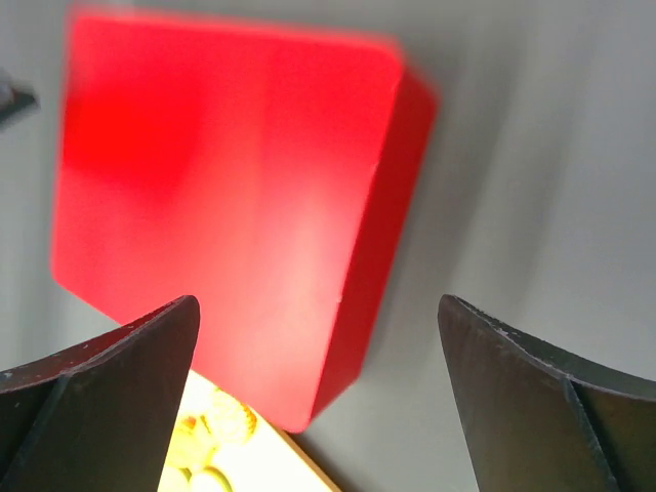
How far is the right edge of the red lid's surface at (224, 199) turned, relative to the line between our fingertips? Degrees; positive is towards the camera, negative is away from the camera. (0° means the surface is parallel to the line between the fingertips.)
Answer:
29
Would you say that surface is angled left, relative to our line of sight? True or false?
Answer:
True
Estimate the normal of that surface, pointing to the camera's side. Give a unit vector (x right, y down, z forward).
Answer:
[-0.47, 0.09, -0.88]
